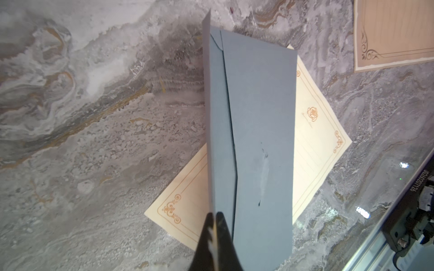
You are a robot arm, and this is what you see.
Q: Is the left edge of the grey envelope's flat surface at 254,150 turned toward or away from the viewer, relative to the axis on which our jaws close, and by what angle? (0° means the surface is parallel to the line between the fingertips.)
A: 23 degrees toward
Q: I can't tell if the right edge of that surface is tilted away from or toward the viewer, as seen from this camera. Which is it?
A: away
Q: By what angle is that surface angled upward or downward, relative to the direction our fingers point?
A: 21 degrees up
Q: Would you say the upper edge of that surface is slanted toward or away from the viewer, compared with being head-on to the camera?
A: toward
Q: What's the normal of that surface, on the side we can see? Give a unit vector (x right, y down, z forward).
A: [0.40, 0.10, -0.91]
